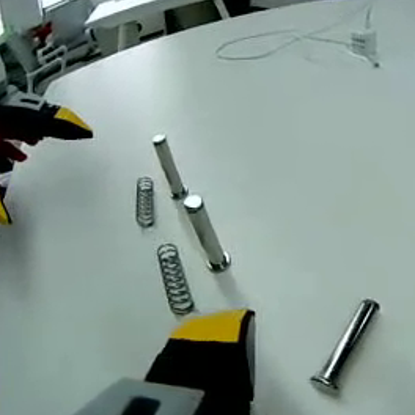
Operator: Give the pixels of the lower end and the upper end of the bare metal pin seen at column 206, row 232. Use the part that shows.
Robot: column 223, row 269 and column 190, row 195
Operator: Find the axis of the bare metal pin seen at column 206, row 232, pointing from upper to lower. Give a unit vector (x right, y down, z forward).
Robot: [0.27, 0.71, 0.65]
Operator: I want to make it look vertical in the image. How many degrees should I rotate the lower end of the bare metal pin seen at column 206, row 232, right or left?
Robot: turn it left by 24°
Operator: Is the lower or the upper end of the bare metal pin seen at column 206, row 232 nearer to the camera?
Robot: upper
